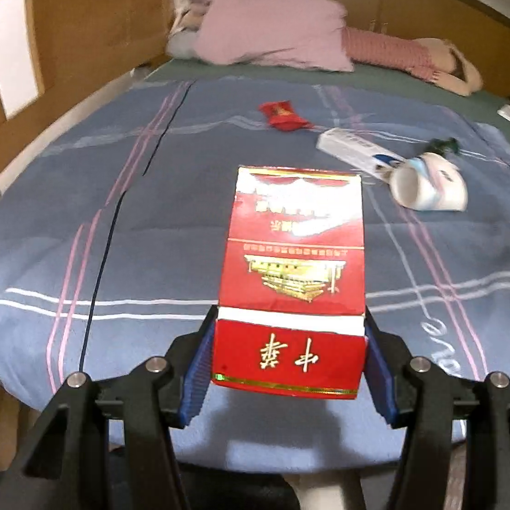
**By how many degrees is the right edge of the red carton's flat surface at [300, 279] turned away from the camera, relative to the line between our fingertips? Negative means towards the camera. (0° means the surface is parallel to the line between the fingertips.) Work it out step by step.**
Normal (right, down, forward): (-0.15, -0.26, -0.95)
Line between the fingertips: (0.99, 0.01, -0.10)
Result: -3

